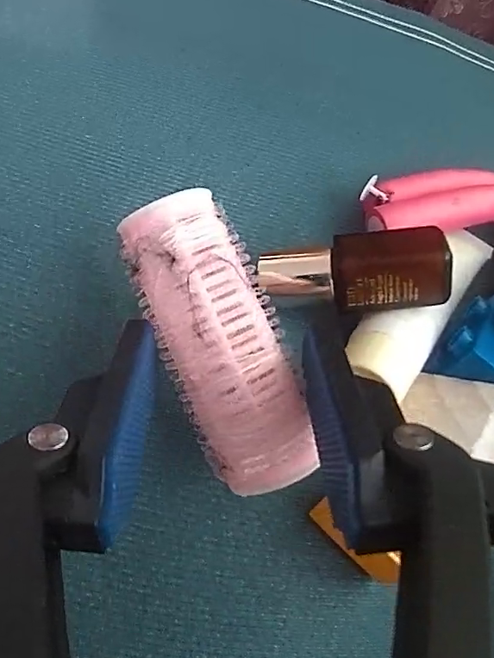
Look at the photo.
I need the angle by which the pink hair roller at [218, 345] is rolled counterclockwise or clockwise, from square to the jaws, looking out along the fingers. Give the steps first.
Ends: upper [157, 200]; lower [281, 488]
Axis, lower to upper (right, down, forward): x=-0.40, y=-0.92, z=0.03
Fingers: x=-0.04, y=-0.49, z=0.87
Result: 27 deg counterclockwise.
